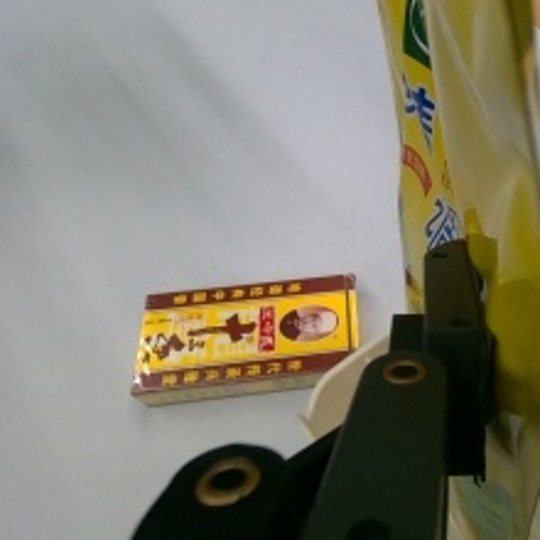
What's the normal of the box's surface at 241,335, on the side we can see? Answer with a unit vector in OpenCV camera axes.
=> [-0.23, -0.49, -0.84]
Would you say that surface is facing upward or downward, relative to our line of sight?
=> up
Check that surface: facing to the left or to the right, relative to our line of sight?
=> left
